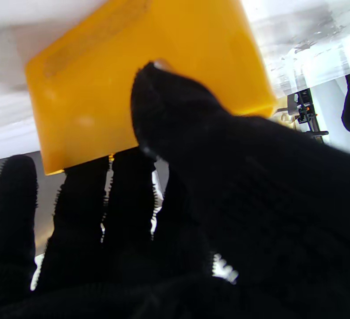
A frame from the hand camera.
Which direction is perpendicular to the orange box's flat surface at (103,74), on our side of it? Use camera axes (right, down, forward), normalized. [-0.27, 0.07, -0.96]
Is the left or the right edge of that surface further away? left
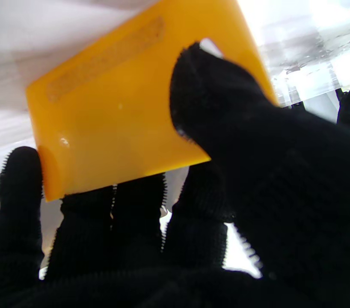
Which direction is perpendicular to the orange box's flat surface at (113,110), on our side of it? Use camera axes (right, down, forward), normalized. [-0.17, 0.04, -0.98]
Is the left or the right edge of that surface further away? left
